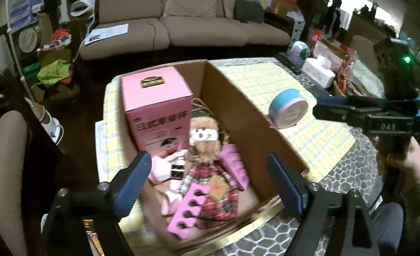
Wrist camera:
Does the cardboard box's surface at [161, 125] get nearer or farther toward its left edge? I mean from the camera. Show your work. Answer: Normal (right, down, forward): [0.49, 0.68, -0.54]
Result: Nearer
